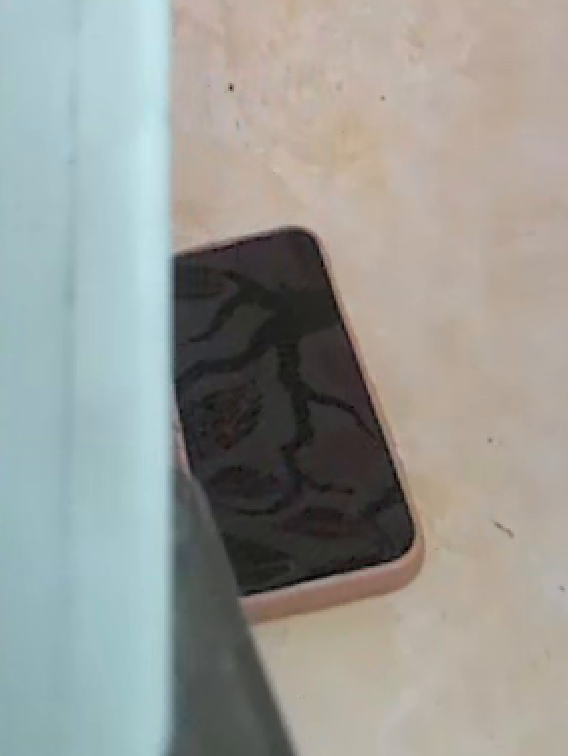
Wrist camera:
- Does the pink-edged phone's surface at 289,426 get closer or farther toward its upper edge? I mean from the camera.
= Farther.
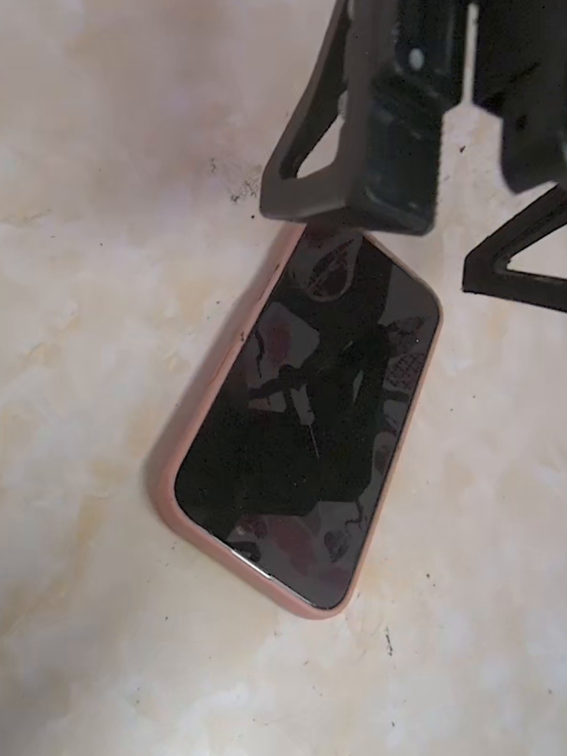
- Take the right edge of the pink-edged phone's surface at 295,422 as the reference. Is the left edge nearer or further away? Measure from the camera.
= Nearer.
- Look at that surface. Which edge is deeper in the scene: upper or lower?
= The upper edge.
